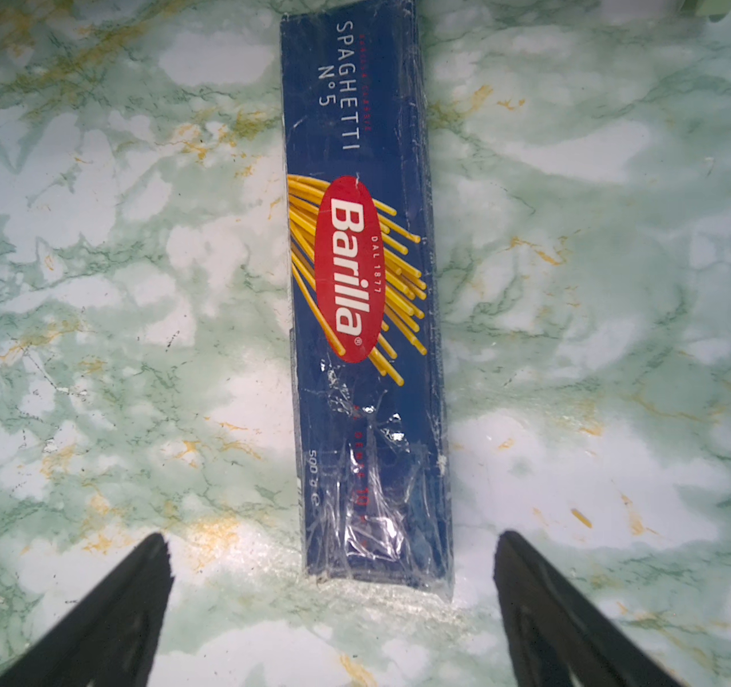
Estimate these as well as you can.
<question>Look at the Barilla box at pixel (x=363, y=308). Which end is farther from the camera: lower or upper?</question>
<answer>upper</answer>
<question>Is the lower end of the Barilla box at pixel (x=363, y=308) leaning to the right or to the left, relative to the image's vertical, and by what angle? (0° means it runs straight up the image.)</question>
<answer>2° right</answer>
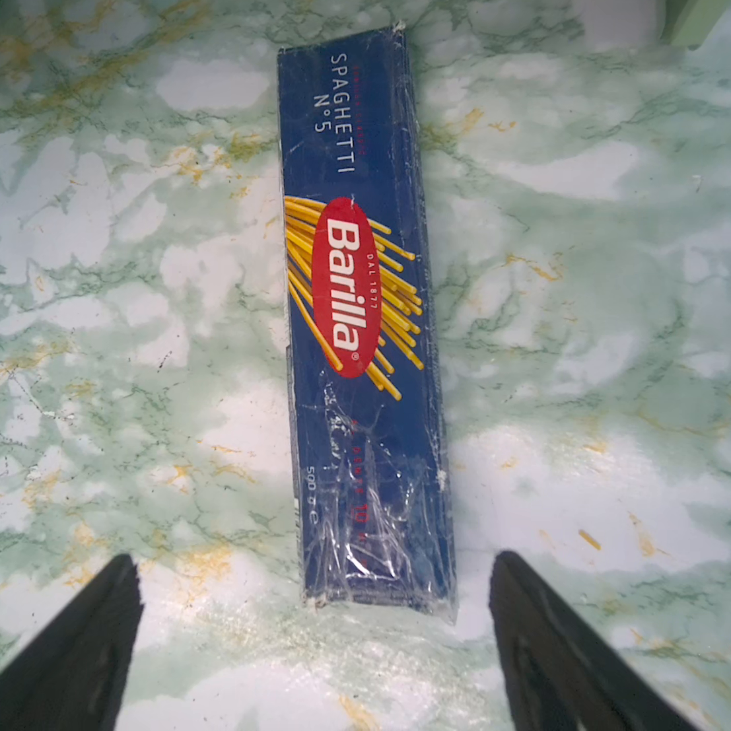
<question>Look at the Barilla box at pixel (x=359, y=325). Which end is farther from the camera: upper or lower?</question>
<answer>upper</answer>
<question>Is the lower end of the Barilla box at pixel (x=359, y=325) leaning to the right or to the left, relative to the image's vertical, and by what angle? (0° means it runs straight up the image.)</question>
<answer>5° right</answer>
